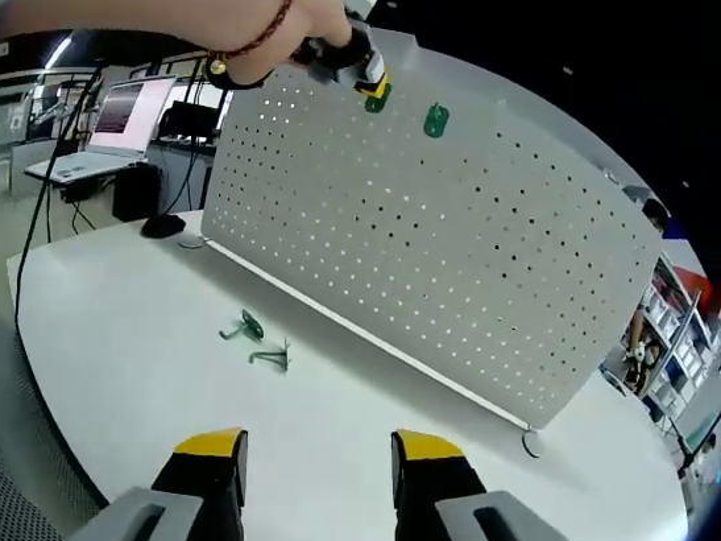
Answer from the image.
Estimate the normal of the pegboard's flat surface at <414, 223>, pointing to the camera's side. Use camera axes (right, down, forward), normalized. (-0.34, 0.22, -0.92)
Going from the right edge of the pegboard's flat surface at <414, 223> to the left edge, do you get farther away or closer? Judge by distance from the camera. farther away
